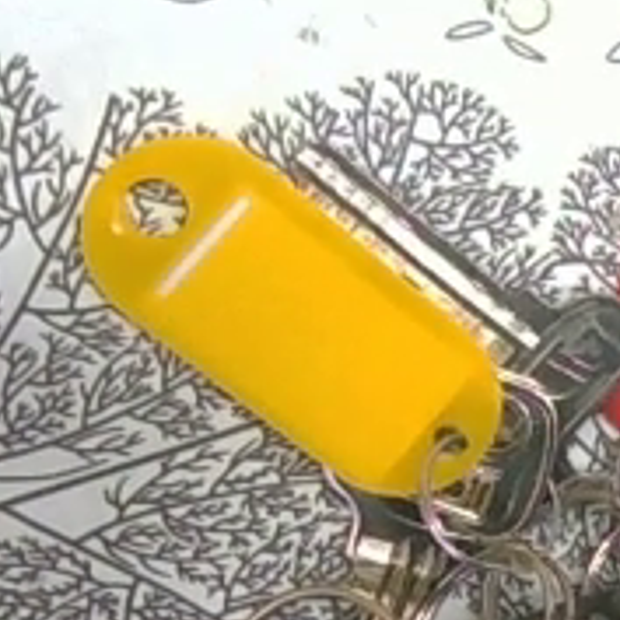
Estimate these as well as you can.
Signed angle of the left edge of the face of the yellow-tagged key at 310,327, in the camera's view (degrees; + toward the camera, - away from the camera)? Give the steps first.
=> Normal (right, down, forward): x=-0.08, y=0.01, z=-1.00
Result: -5
